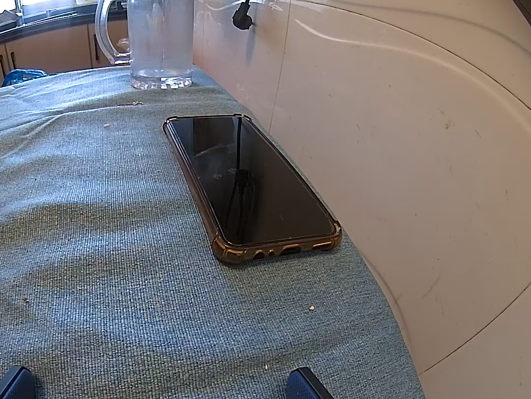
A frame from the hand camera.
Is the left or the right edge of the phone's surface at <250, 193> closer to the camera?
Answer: the left edge
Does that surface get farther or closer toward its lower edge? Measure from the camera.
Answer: closer
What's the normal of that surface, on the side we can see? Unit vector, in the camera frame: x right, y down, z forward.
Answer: x=0.21, y=-0.77, z=-0.60
